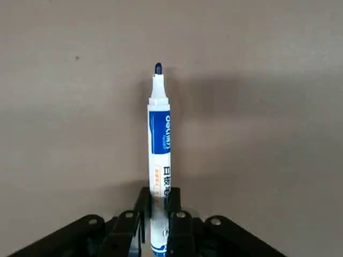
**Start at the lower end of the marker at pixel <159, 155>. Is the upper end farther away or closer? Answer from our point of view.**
closer

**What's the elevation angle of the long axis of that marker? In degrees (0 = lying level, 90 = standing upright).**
2°

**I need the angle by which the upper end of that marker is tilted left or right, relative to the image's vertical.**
0°

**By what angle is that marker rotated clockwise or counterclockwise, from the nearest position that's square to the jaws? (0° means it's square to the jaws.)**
1° clockwise

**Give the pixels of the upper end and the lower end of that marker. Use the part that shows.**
<158, 62> and <159, 256>

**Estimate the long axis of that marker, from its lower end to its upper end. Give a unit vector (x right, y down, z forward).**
(0.00, -0.99, -0.13)

